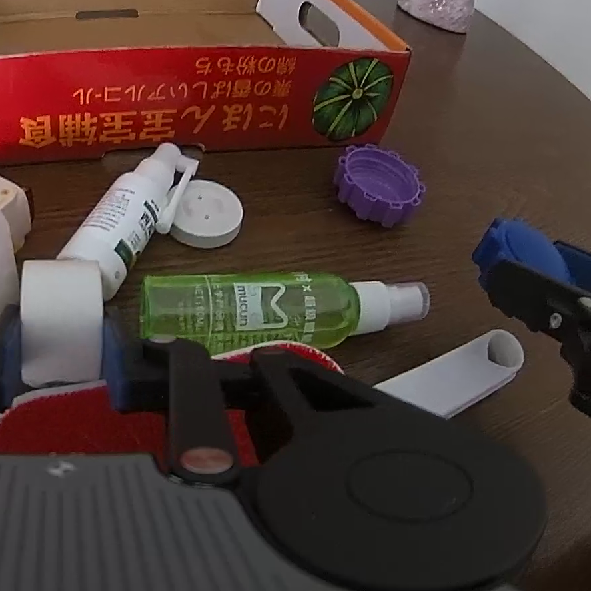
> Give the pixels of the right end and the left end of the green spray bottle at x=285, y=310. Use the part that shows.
x=429, y=305 and x=139, y=308
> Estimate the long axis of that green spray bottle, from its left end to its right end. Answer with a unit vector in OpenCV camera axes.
x=0.90, y=0.02, z=0.44
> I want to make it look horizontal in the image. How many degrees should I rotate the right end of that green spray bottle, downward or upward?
0°
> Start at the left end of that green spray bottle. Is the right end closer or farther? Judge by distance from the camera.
Farther
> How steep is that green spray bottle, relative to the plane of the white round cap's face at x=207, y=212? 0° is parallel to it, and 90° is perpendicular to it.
3°
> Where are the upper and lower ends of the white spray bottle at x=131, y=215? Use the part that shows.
x=182, y=151 and x=79, y=279
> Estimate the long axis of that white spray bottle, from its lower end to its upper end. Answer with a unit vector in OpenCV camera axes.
x=0.21, y=-0.67, z=0.71
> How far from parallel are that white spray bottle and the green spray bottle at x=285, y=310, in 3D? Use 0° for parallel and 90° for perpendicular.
60°
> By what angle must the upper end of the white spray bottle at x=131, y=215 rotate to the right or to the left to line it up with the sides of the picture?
Turn it to the left by 39°
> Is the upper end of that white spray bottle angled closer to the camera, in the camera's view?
No
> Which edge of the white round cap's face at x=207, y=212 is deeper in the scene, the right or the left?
The right edge
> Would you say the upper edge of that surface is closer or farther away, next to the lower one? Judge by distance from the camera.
Farther away
